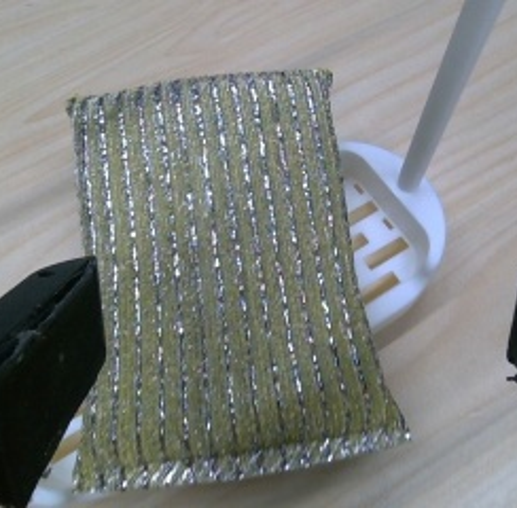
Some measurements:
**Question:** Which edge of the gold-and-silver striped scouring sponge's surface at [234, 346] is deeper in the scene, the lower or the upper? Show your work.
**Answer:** Normal (right, down, forward): x=0.02, y=-0.37, z=-0.93
Result: The upper edge

